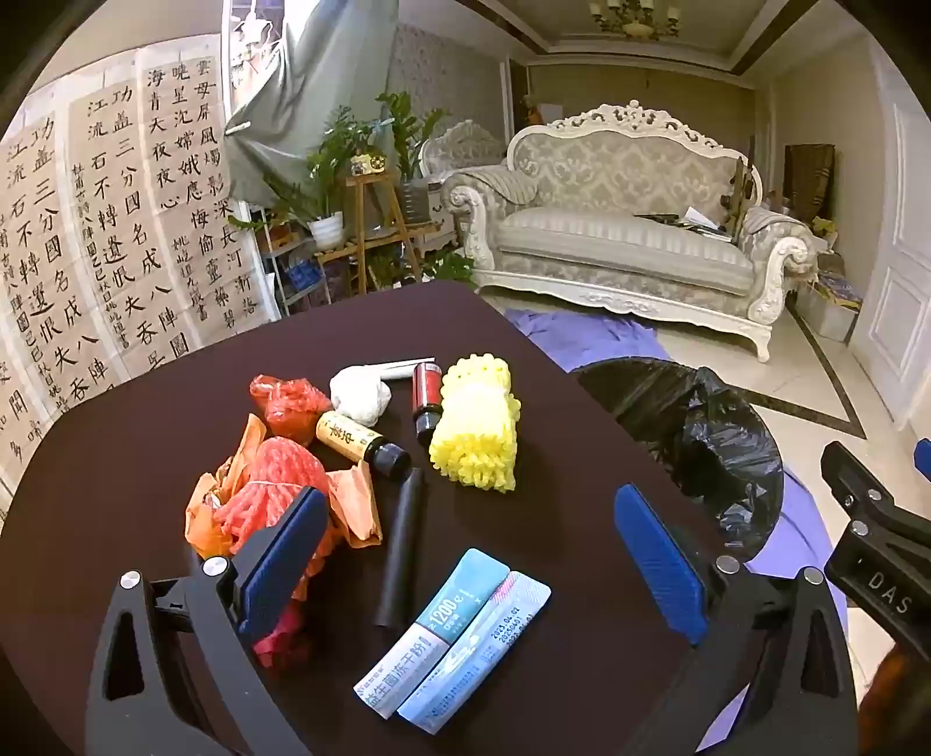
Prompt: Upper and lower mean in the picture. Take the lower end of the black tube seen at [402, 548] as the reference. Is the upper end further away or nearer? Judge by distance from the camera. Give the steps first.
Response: Ends: upper [415, 467]; lower [391, 628]
Axis, lower to upper (right, down, forward): x=0.04, y=-0.60, z=0.80
Result: Further away

